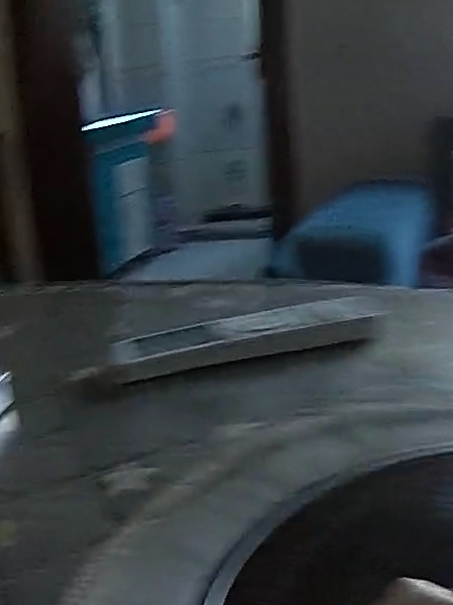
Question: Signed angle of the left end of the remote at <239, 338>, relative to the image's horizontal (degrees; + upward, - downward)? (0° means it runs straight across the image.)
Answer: -11

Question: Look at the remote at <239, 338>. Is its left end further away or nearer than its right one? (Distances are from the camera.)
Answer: nearer

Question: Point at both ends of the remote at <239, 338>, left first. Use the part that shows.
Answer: <98, 367> and <381, 314>

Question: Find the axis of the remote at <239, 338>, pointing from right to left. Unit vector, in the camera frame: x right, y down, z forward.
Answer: (-0.98, 0.17, -0.14)

